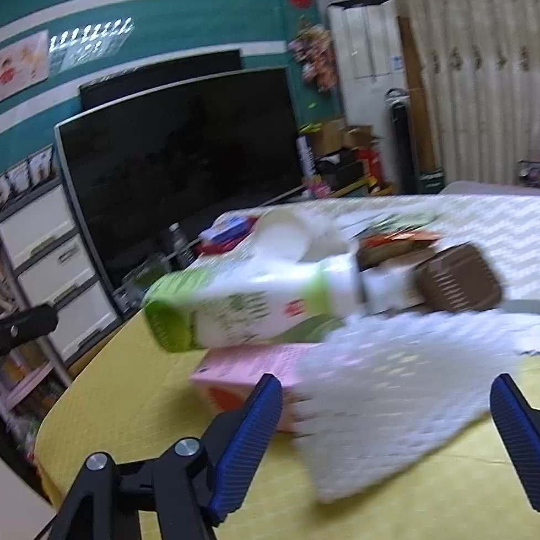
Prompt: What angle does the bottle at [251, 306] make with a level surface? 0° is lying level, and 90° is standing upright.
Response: 8 degrees.

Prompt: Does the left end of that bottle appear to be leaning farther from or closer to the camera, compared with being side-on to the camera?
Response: Farther.

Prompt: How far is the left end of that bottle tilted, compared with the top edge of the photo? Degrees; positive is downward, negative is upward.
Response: 7

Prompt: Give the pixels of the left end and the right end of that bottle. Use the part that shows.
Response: [144, 319] and [360, 293]

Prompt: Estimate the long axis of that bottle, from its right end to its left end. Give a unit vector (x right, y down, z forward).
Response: (-0.98, 0.11, 0.14)

